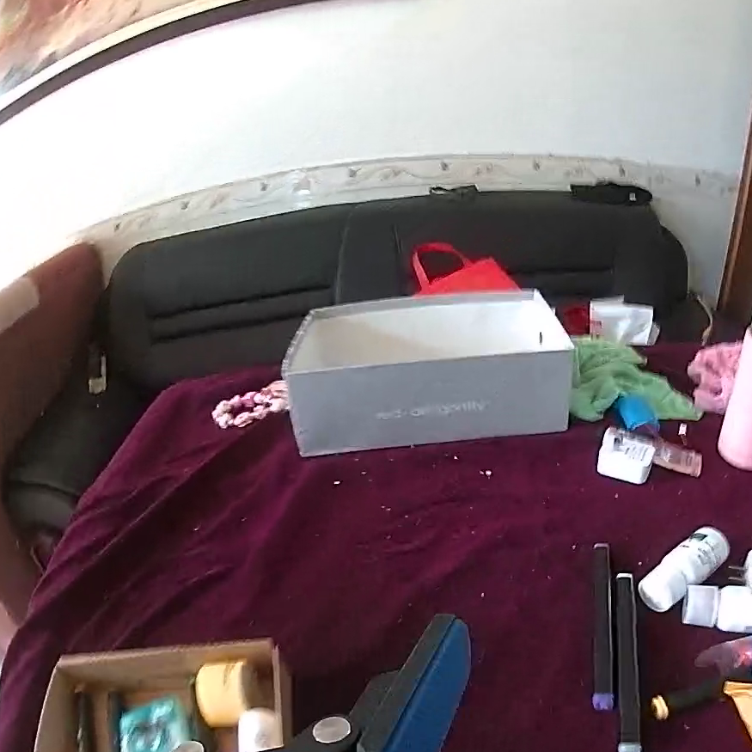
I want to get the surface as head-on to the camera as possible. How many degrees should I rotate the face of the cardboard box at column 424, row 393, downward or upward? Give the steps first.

Normal (right, down, forward): (-0.05, 0.44, -0.90)
Result: Turn it upward by 28 degrees.

